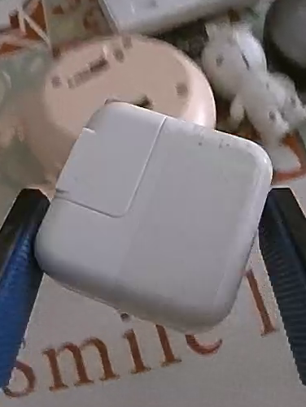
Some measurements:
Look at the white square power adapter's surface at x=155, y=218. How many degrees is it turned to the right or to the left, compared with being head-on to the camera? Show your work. Normal (right, down, forward): [-0.01, -0.25, -0.97]
Result: 1 deg left
